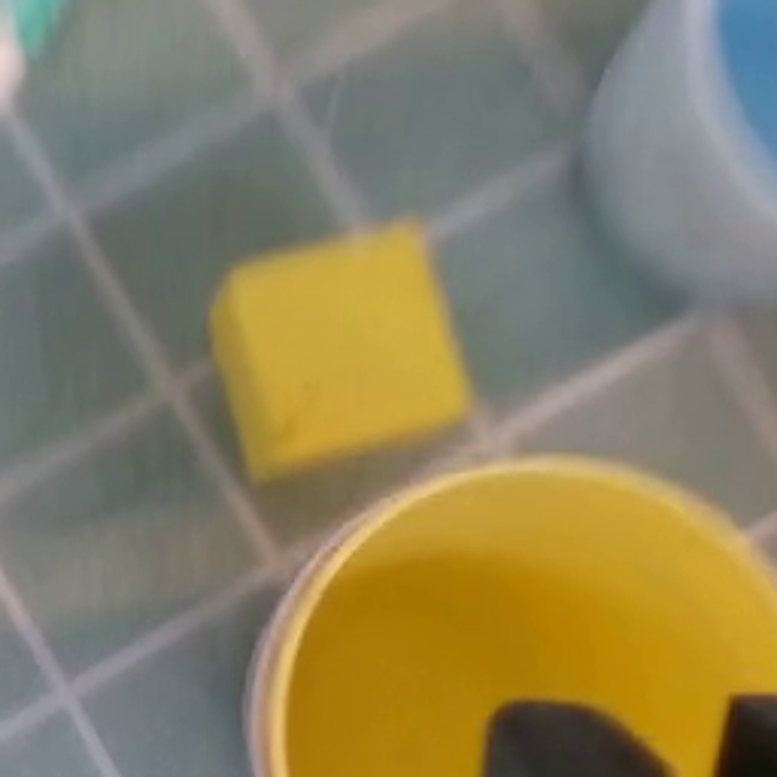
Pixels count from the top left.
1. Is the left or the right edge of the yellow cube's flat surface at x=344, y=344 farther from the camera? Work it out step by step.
Normal (right, down, forward): x=0.20, y=-0.10, z=-0.98
Result: right
